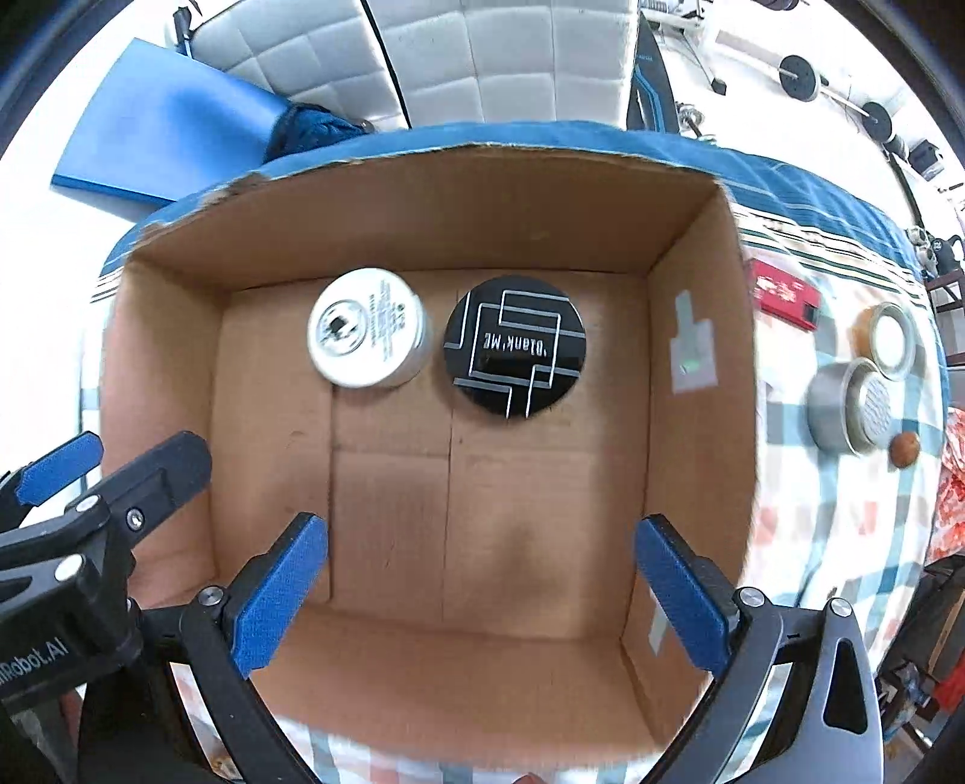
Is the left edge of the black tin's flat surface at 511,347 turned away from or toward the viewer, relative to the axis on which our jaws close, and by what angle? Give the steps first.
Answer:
Normal (right, down, forward): [-0.13, 0.04, -0.99]
Line between the fingertips: [1.00, 0.00, 0.01]
Result: 8 degrees away
